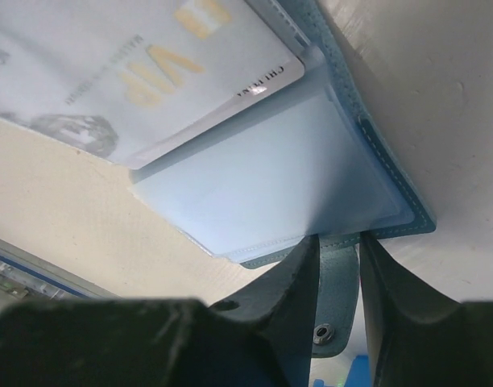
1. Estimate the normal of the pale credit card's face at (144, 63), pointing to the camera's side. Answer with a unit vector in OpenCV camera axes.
[-0.12, 0.78, -0.61]
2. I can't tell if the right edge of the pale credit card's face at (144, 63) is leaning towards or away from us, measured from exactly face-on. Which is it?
Towards.
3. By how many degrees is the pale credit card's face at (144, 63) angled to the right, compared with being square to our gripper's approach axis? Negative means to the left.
3
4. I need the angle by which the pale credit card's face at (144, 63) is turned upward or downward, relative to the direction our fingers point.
Down by 2°.
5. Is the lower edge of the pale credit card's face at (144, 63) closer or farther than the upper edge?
Farther.
